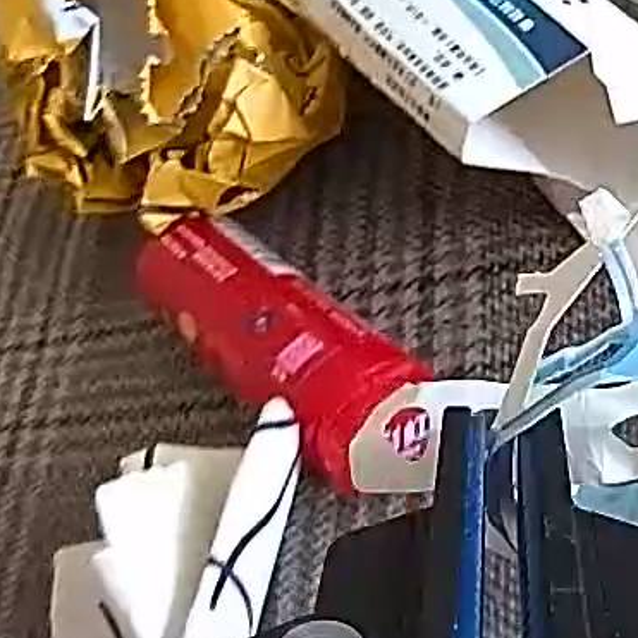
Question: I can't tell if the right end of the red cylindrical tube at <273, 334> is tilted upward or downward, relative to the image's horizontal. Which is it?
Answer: downward

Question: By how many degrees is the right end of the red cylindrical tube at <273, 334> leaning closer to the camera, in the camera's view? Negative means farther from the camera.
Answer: 43

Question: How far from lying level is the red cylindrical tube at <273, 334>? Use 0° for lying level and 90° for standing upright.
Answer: 1 degree

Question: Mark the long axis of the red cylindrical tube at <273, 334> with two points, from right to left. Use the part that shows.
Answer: <397, 431> and <152, 234>

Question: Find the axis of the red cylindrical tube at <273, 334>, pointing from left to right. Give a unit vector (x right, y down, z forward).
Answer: [0.61, 0.45, -0.65]

